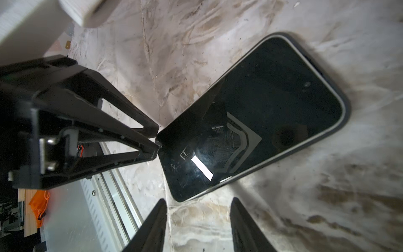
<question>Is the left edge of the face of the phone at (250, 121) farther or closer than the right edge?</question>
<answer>Farther.</answer>
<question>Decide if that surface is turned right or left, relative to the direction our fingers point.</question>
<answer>Left.</answer>
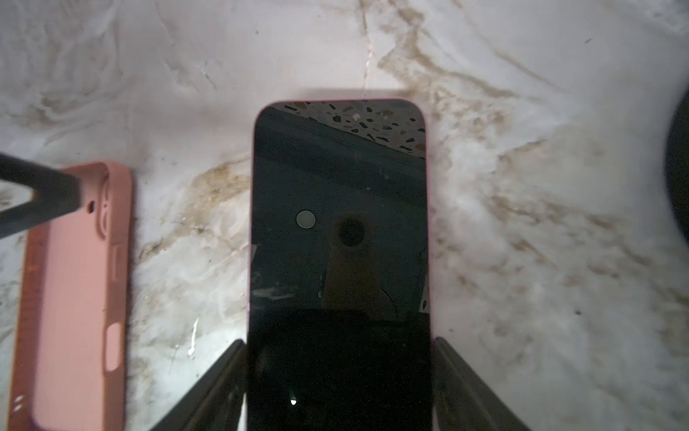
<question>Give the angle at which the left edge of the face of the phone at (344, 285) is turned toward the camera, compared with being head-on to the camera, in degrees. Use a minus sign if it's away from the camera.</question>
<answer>-1</answer>
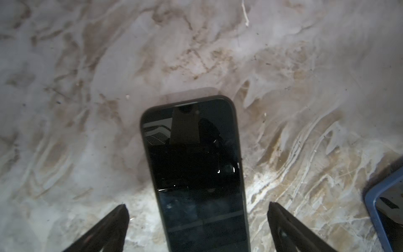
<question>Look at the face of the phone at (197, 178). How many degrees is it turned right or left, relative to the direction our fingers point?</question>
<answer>5 deg right.</answer>
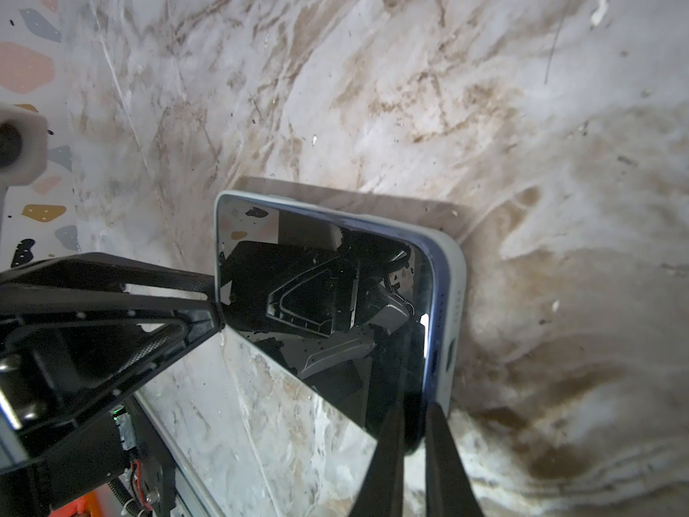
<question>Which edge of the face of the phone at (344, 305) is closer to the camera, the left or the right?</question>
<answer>Right.</answer>
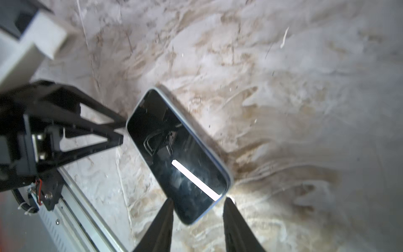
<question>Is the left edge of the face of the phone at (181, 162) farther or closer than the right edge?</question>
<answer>Farther.</answer>
